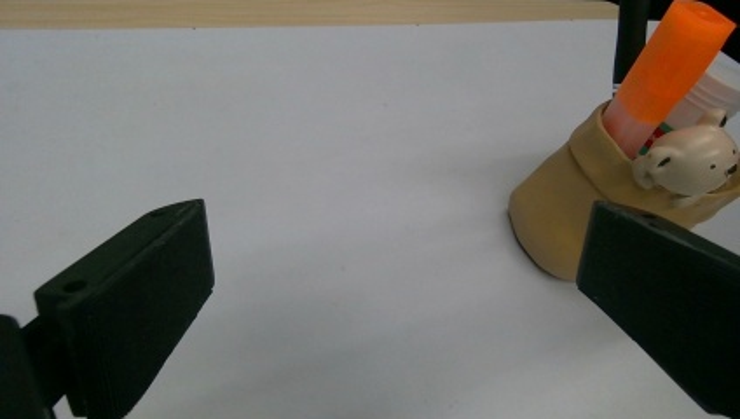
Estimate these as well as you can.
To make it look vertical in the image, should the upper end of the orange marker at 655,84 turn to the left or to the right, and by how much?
turn it 37° to the left
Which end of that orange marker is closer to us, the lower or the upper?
the upper end
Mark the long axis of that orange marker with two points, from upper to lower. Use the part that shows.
714,6 and 609,148
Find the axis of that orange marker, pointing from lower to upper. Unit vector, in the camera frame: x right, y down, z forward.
x=0.11, y=-0.66, z=-0.74
